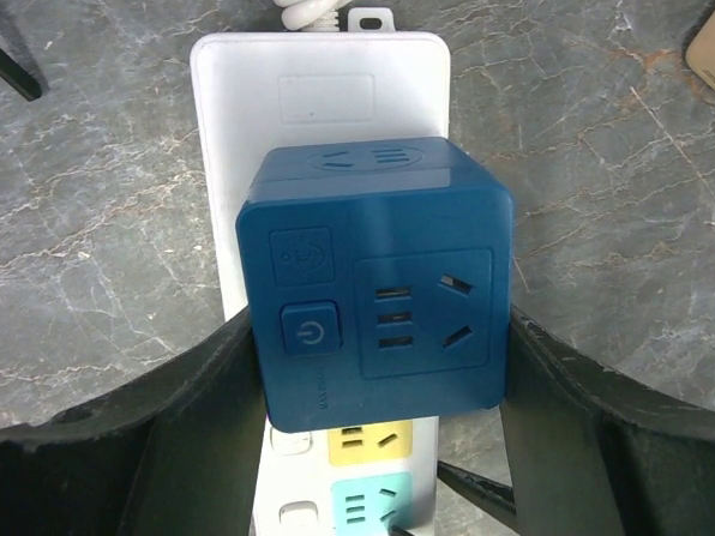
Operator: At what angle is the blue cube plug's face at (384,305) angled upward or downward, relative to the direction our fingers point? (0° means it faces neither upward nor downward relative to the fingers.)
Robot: upward by 30°
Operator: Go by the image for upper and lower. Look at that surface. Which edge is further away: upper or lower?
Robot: the lower edge
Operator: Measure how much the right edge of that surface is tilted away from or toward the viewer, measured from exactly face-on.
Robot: away from the viewer by 8°
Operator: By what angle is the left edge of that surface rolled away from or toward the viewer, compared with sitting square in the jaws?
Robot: toward the viewer by 7°
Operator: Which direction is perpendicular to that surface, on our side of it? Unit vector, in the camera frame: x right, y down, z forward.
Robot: (0.07, 0.38, -0.92)
